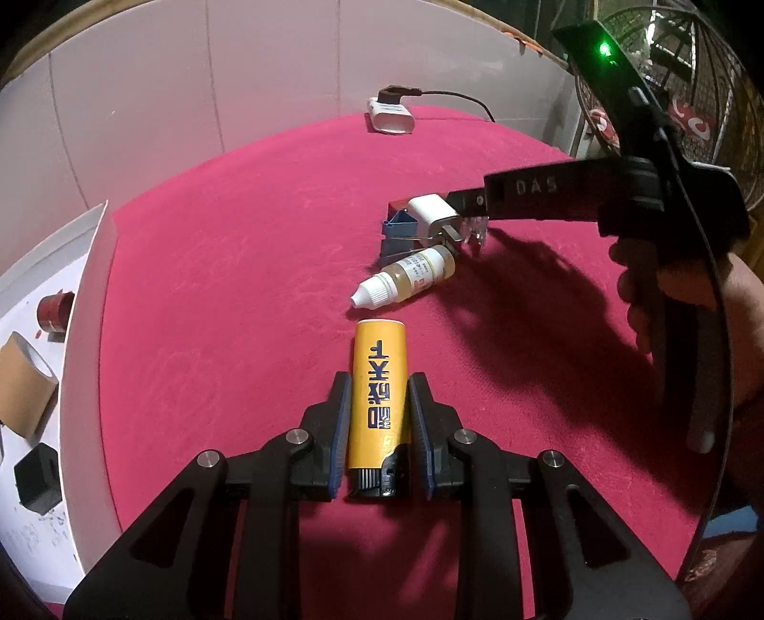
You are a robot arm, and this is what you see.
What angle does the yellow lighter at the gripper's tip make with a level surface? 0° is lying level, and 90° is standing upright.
4 deg

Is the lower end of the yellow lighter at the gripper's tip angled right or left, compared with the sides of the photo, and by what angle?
0 deg

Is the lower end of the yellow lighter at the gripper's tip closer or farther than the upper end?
closer

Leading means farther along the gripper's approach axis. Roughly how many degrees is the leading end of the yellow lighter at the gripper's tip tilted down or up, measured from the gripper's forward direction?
42 deg up

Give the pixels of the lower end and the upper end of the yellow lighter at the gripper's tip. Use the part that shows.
column 378, row 497 and column 377, row 319

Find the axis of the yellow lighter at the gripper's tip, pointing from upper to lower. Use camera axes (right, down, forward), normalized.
x=0.01, y=0.83, z=-0.55

